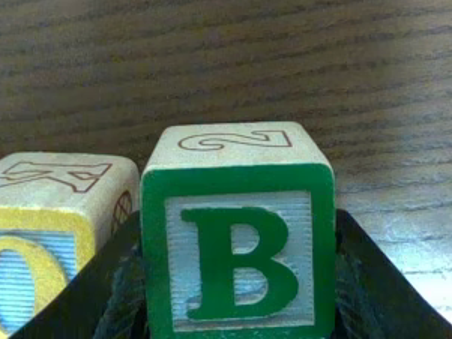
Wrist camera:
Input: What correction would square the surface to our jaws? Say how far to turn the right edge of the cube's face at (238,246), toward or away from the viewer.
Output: Turn it 1° toward the viewer
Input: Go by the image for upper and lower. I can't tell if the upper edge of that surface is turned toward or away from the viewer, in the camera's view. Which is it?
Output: Toward
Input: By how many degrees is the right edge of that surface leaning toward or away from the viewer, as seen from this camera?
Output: 2° away
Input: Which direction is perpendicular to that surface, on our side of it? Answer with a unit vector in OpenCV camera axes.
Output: (0.01, 0.25, -0.97)
